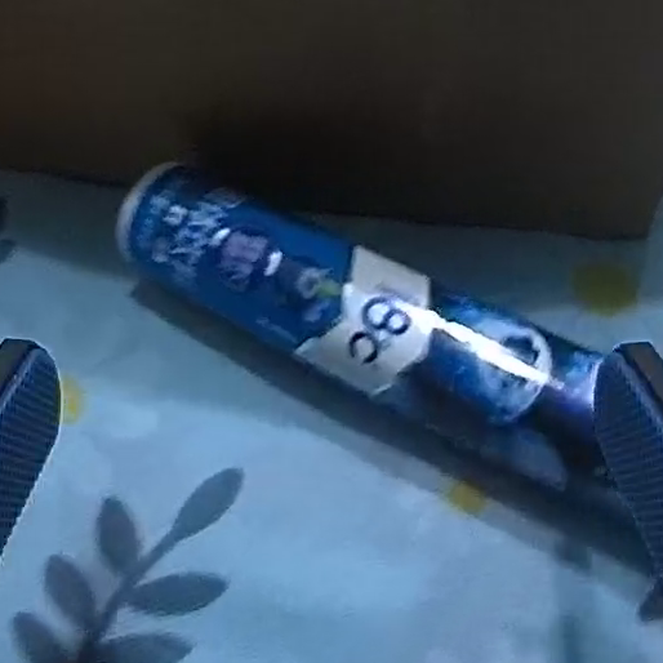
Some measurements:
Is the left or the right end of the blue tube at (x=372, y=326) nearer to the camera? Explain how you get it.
Ends: right (x=620, y=447); left (x=128, y=193)
Axis, left to right (right, down, forward): x=0.83, y=0.45, z=-0.32
Result: right
